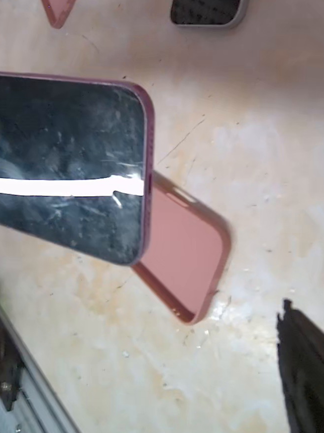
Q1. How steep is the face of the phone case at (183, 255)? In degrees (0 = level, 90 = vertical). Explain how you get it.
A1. Normal (right, down, forward): (-0.69, 0.04, -0.72)
Up: (-0.69, 0.03, -0.72)
Result: 0°

